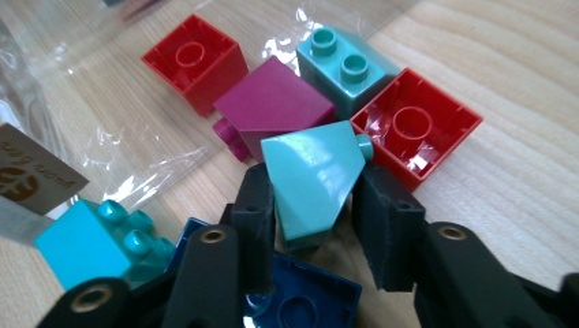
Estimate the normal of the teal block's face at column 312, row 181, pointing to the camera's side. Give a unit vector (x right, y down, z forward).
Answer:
[-0.02, -0.32, -0.95]
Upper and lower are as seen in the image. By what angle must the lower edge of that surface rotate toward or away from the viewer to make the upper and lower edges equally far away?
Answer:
turn it 15 deg away from the viewer
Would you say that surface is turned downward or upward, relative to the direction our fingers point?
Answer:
up
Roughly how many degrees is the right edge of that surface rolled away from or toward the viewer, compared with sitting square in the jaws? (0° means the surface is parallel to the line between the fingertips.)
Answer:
2 deg toward
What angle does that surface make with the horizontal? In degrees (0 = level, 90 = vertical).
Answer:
7 deg
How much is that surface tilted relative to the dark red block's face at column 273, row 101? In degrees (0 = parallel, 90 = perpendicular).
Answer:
8 deg
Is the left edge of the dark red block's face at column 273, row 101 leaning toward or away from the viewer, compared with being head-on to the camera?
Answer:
away
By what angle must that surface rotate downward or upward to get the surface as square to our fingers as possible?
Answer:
turn it 38 deg down
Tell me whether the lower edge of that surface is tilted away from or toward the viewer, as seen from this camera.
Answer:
toward
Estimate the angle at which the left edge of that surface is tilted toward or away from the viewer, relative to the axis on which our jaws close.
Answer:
9 deg away
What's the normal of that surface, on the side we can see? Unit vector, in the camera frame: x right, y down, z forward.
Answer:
[-0.15, -0.35, -0.93]
